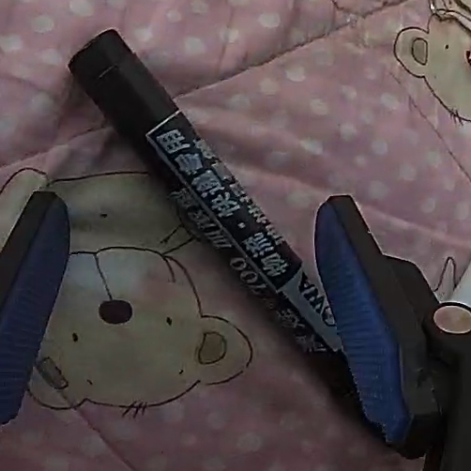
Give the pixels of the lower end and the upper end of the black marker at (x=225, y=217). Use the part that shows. (x=364, y=389) and (x=91, y=39)
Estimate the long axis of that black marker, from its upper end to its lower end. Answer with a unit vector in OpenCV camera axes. (0.59, 0.77, 0.23)
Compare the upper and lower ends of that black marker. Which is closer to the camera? Upper.
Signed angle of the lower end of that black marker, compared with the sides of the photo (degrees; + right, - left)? 38
